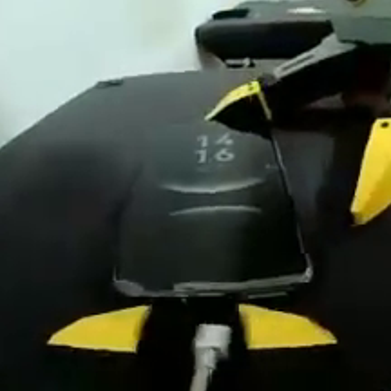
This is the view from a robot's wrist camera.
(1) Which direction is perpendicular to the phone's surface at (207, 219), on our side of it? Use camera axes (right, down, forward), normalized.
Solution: x=-0.13, y=-0.84, z=-0.53
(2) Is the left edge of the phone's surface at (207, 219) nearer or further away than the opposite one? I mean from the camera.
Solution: Further away
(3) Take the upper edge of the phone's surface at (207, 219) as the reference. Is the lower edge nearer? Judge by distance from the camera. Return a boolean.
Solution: True
